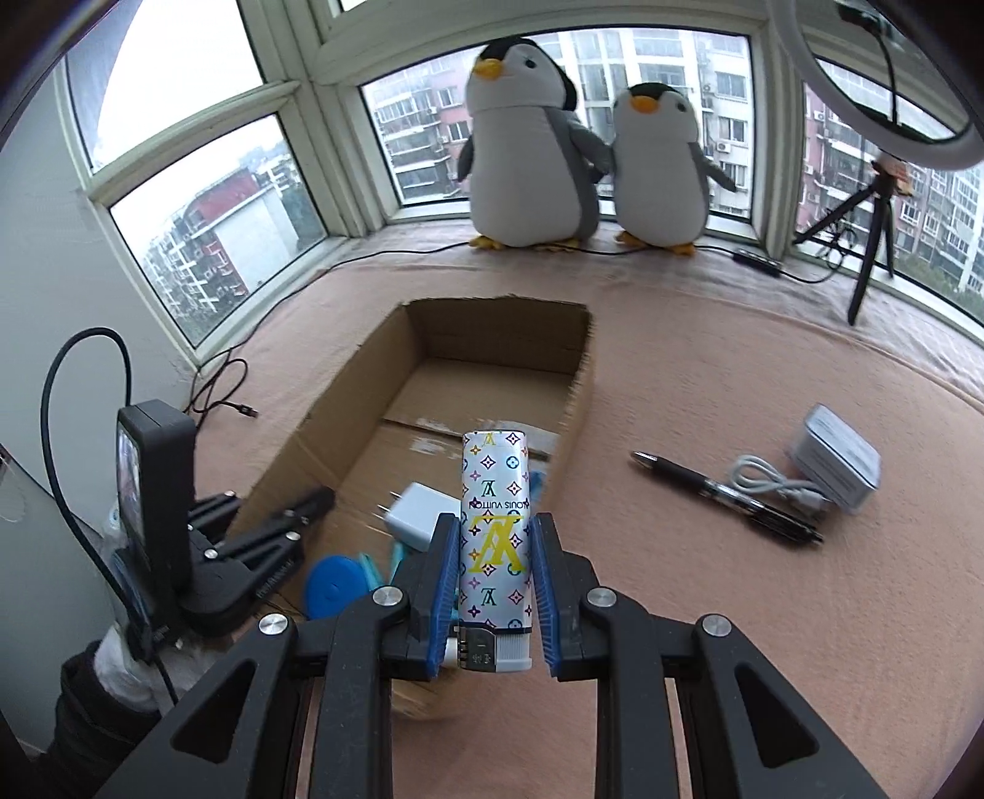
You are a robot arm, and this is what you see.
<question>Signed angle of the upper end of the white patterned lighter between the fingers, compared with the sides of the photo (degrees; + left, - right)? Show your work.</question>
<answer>Ends: upper (499, 430); lower (490, 671)
Result: -2</answer>
